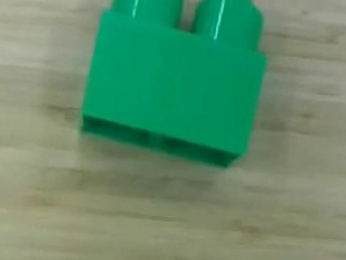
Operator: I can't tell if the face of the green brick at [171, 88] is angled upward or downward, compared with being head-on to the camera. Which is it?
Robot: Upward.
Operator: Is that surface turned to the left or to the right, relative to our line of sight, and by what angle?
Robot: To the right by 6°.
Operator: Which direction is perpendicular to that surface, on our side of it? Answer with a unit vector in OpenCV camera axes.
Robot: (0.11, -0.15, -0.98)
